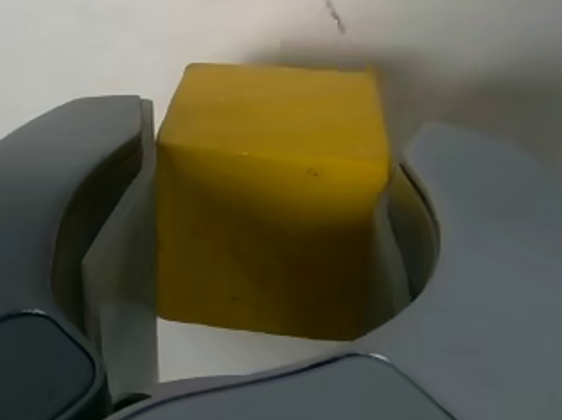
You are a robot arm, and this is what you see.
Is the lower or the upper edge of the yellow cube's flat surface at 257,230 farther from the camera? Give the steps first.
Normal (right, down, forward): [-0.05, 0.44, -0.90]
Result: lower
